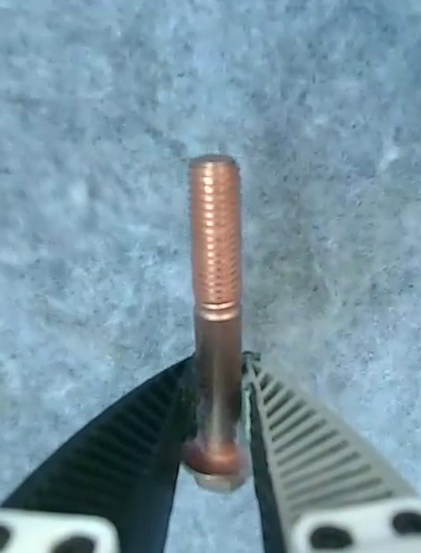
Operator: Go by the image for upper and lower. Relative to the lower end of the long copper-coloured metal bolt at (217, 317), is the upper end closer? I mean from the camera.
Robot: yes
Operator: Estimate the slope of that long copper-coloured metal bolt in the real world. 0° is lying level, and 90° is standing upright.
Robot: 4 degrees
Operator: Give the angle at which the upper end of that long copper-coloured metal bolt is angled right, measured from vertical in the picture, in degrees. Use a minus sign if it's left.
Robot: -1
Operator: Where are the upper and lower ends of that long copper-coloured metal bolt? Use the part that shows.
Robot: (215, 154) and (218, 490)
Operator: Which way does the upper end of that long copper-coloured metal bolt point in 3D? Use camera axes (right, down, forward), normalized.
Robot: (-0.02, -0.92, -0.39)
